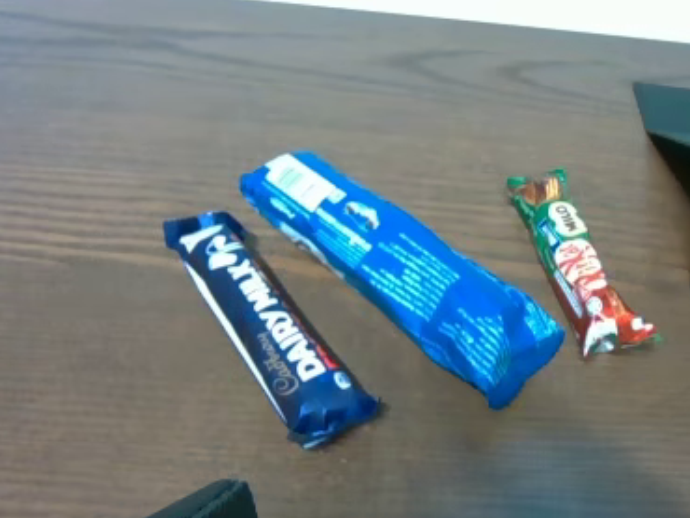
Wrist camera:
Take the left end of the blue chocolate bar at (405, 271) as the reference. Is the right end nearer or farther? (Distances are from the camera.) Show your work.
Ends: right (539, 374); left (258, 157)
Axis, left to right (right, down, forward): [0.65, 0.53, -0.55]
Result: Nearer.
